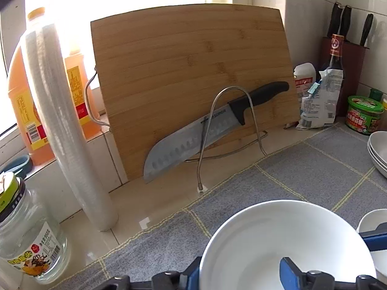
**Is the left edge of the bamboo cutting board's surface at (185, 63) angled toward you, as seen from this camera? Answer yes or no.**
Yes.

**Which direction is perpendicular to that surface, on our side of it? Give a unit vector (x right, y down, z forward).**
(0.38, 0.05, -0.92)

